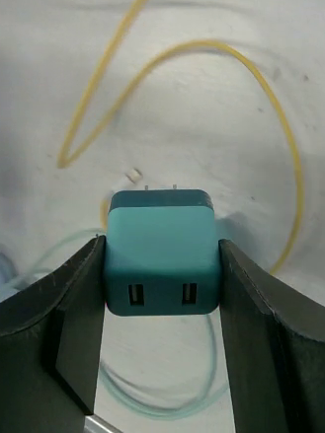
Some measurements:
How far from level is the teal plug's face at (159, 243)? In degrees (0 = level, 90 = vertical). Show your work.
Normal (right, down, forward): (0.00, -0.71, -0.71)
Up: (-0.49, 0.16, -0.86)
Result: 61 degrees
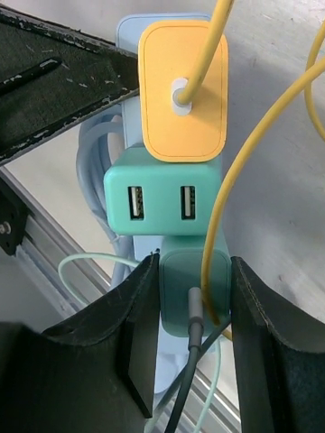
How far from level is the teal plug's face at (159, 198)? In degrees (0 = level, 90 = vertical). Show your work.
Normal (right, down, forward): (-0.09, 0.33, -0.94)
Up: (-0.64, 0.24, -0.73)
Result: 34 degrees
